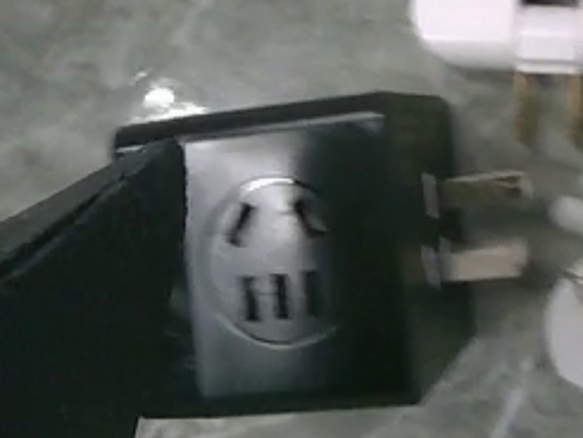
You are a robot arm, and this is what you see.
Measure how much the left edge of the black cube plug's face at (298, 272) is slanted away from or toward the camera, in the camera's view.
Away from the camera by 19 degrees.
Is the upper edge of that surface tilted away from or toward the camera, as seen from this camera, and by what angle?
Toward the camera by 8 degrees.
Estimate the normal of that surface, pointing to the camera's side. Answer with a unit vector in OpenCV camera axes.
x=-0.32, y=0.09, z=-0.94
